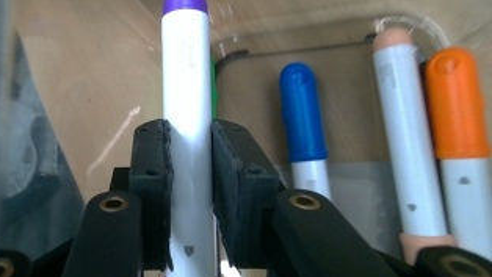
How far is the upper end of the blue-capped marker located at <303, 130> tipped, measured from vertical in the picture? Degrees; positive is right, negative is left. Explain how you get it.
Ends: upper <294, 62>; lower <313, 198>
Result: -8

